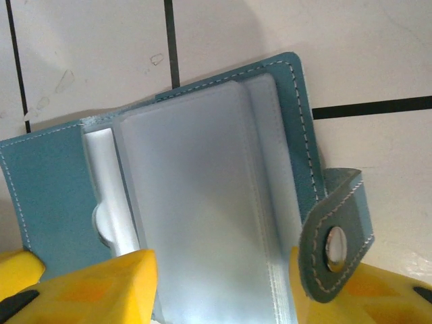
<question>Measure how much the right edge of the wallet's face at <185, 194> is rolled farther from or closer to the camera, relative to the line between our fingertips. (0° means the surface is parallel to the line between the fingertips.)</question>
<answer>21 deg closer to the camera</answer>
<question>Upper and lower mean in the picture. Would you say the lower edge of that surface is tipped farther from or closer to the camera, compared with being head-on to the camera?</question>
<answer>farther from the camera</answer>
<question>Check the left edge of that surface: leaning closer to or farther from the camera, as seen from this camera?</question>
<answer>farther from the camera</answer>
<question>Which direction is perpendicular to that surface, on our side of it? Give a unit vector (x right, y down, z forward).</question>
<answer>[-0.36, 0.12, -0.92]</answer>
